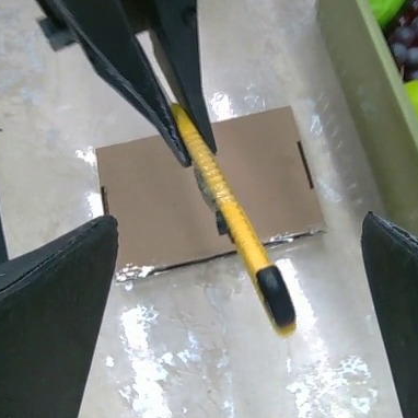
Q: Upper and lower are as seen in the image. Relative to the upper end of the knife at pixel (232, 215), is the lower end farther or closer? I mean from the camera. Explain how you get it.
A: Ends: lower (294, 332); upper (173, 104)
Axis, upper to lower (right, down, forward): (0.37, 0.75, -0.55)
Result: Closer
